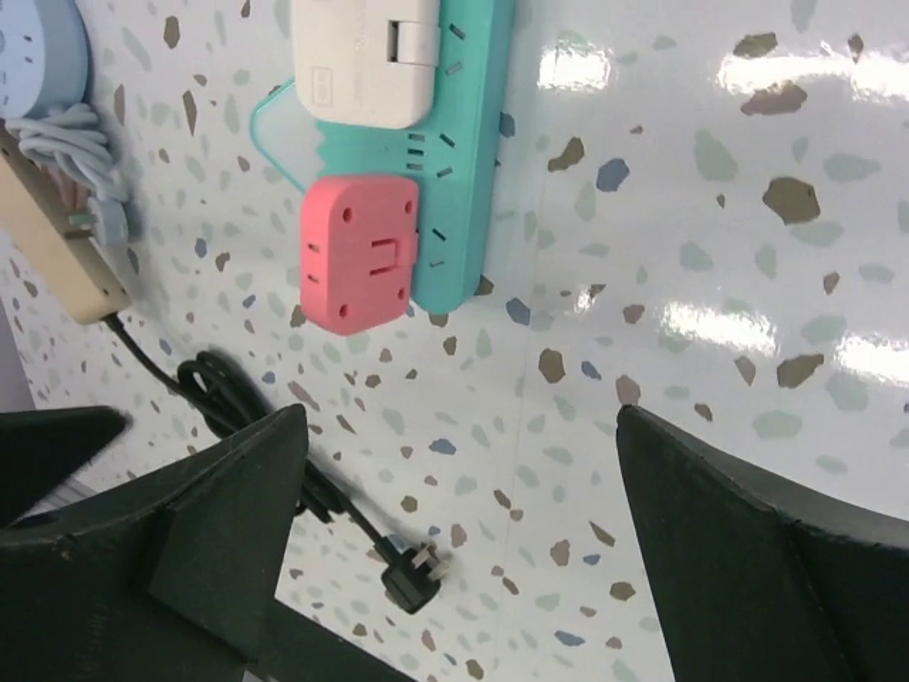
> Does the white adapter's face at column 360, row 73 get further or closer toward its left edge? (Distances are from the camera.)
further
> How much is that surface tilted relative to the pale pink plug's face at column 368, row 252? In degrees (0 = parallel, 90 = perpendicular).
65 degrees
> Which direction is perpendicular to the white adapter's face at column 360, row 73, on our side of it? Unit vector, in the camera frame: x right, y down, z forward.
(-0.21, 0.39, -0.90)
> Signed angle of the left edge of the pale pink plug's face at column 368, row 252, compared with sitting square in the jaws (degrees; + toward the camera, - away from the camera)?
53
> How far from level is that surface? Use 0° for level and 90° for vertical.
82 degrees
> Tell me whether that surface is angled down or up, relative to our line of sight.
down
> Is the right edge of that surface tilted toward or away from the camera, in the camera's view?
away
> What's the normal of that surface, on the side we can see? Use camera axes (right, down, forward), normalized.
(0.79, 0.33, -0.52)
